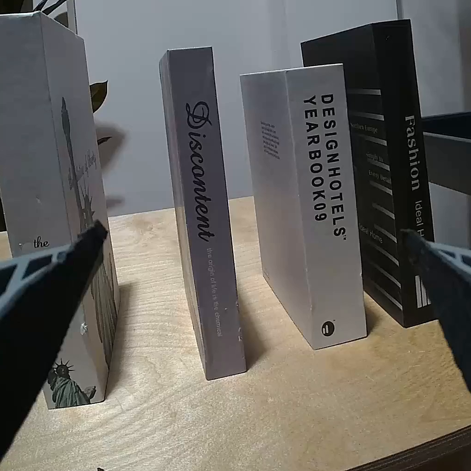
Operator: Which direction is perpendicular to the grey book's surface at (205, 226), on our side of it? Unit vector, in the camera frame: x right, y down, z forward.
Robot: (0.15, 0.32, -0.93)
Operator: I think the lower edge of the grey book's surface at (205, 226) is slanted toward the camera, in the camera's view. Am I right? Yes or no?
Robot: No
